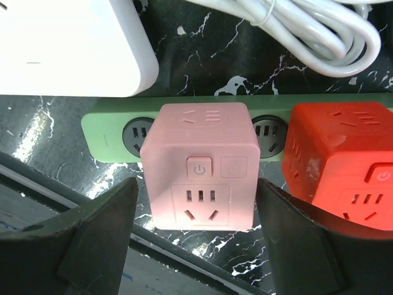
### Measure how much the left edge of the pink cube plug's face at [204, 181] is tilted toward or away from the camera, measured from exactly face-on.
away by 2 degrees

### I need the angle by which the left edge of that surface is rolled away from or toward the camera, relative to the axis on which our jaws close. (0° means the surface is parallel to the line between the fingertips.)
away by 2 degrees

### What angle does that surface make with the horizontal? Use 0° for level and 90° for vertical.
5 degrees

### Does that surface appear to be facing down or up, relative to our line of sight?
down

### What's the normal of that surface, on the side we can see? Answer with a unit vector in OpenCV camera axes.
x=-0.05, y=0.46, z=-0.88

